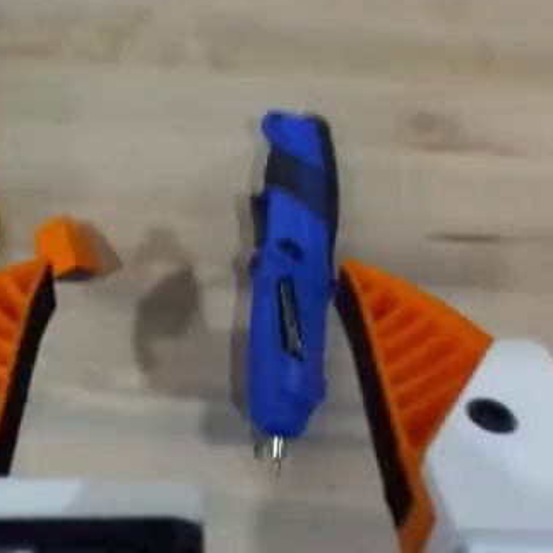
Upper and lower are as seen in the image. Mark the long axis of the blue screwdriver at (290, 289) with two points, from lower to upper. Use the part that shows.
(270, 472) and (309, 114)

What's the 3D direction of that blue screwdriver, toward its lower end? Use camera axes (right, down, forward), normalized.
(-0.12, 0.99, -0.08)

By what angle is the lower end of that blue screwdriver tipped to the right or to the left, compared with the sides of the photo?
6° left

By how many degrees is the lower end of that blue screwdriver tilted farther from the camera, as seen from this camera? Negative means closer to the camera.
-4

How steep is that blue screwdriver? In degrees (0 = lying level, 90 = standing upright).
2°

